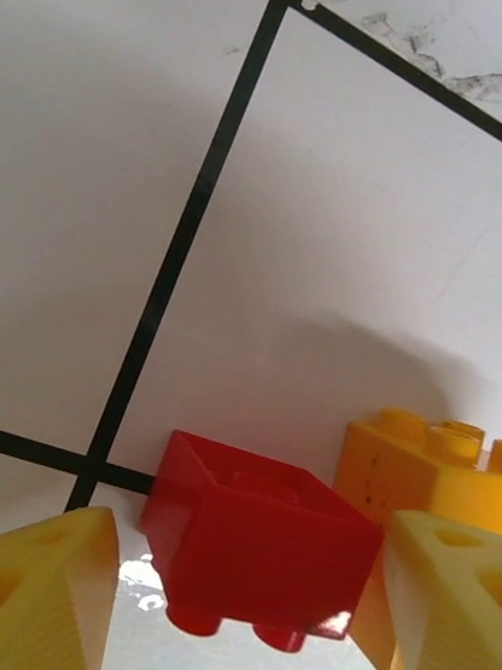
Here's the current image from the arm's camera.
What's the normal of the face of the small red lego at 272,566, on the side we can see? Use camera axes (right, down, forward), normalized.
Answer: x=0.28, y=0.12, z=-0.95
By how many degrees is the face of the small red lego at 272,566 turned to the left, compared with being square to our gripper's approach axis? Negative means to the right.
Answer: -17
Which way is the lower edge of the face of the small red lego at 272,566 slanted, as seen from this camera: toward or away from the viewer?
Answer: away
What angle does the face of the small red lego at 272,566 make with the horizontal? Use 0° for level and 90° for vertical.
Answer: 3 degrees
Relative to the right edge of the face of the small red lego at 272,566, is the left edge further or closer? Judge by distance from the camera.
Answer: closer
